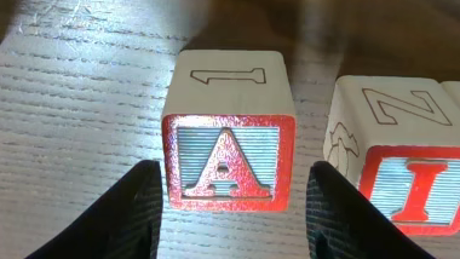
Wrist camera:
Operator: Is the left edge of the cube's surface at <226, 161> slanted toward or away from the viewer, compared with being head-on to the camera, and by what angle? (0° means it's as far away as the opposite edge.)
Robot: 1 deg toward the viewer
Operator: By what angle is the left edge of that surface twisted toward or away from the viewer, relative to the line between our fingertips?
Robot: 1 deg toward the viewer
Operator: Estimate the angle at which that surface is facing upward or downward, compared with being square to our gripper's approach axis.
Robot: 4 deg upward
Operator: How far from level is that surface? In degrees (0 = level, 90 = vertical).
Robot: 4 deg
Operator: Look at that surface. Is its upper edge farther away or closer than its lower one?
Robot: Closer
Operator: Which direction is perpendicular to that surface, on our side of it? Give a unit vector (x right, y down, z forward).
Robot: x=0.01, y=0.57, z=-0.82
